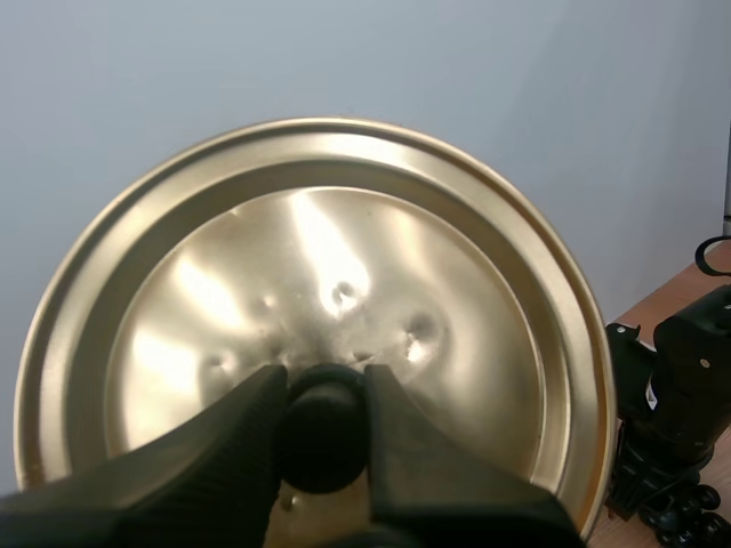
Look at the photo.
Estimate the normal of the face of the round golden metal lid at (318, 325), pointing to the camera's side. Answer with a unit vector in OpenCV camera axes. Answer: (-0.01, 0.00, -1.00)
